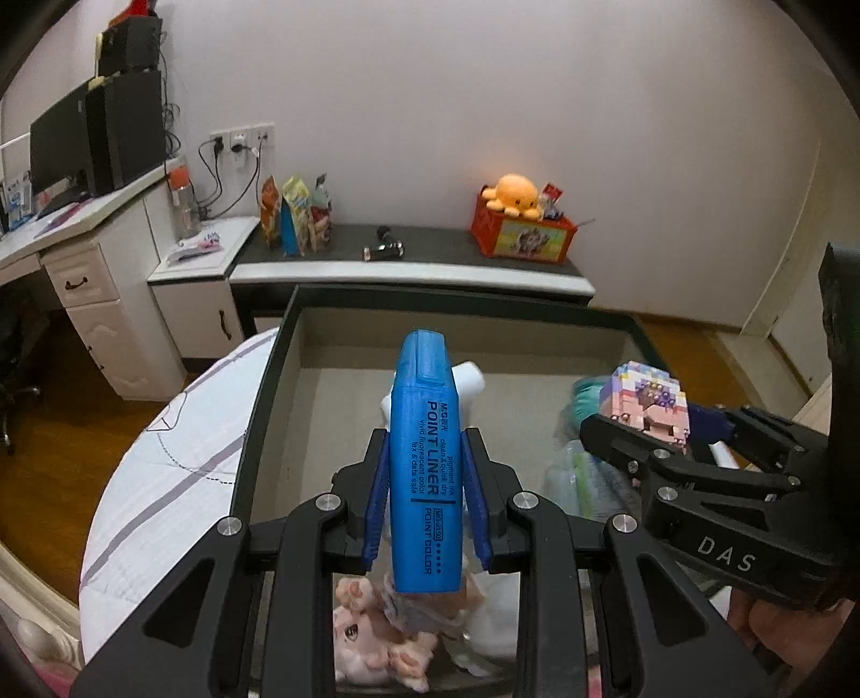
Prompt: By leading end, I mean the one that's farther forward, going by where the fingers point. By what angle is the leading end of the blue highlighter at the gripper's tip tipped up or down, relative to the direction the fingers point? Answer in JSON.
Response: {"direction": "up", "degrees": 45}

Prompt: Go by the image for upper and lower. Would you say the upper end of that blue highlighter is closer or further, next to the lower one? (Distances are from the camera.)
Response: further

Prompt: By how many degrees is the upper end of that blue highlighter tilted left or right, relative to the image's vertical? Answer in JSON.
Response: {"direction": "left", "degrees": 2}

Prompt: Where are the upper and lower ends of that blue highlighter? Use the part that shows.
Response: 421,329 and 428,592

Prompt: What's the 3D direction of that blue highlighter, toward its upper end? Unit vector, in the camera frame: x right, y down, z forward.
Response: (-0.04, -0.87, 0.50)

